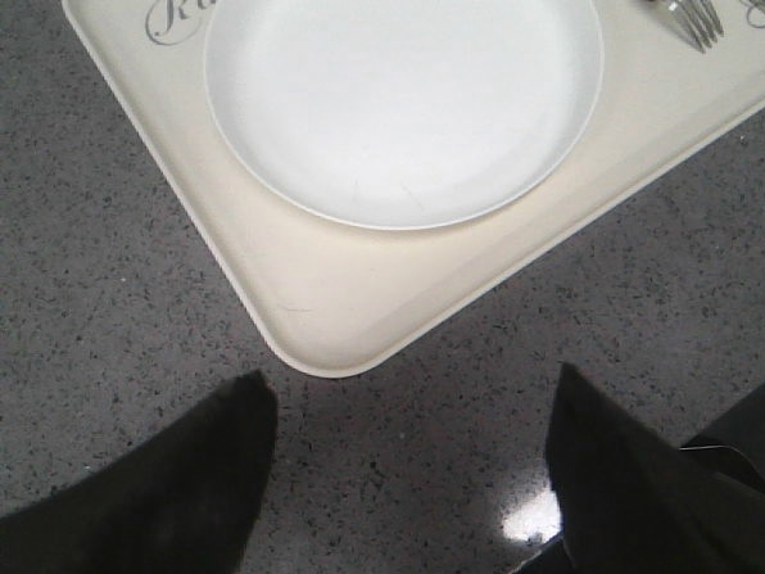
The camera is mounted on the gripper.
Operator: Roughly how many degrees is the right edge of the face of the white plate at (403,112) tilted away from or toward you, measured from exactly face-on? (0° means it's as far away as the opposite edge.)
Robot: 3 degrees toward me.
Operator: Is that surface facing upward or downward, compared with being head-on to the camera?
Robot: Upward.
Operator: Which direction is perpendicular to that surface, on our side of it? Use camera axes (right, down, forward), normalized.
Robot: [-0.07, -0.32, -0.95]
